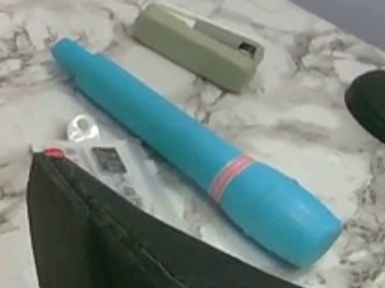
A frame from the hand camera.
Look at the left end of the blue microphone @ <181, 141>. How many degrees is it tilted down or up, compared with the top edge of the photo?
up by 37°
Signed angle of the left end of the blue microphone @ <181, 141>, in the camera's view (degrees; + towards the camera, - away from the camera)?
-24
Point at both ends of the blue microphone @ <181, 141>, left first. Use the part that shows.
<56, 45> and <325, 251>
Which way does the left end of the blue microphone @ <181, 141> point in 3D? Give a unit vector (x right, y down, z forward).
x=-0.72, y=-0.58, z=0.39
